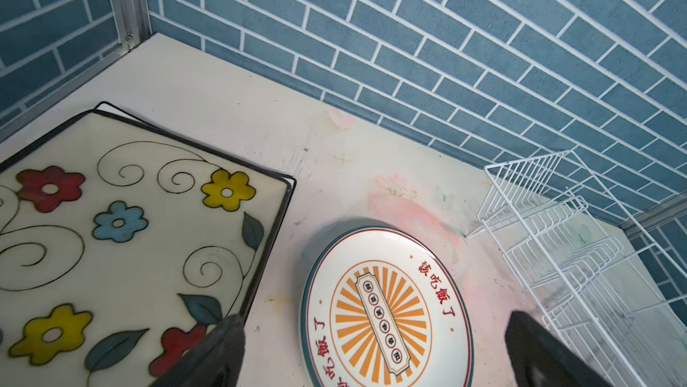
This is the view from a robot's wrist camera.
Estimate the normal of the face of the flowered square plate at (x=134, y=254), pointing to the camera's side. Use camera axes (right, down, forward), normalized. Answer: (0.35, -0.55, -0.76)
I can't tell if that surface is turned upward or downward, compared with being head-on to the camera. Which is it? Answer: Upward.
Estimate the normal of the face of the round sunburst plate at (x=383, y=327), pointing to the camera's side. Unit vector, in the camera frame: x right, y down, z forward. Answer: (0.34, -0.53, -0.78)
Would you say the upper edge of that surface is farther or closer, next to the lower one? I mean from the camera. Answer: Farther.
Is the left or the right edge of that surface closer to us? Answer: The left edge.
